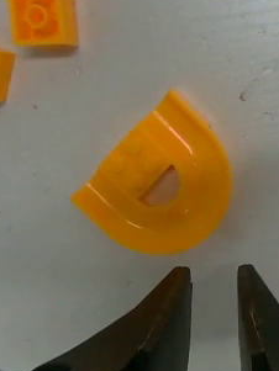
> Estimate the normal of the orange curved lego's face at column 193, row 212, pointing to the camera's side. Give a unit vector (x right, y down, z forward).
(-0.26, 0.24, -0.93)
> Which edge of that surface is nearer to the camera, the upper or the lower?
the upper edge
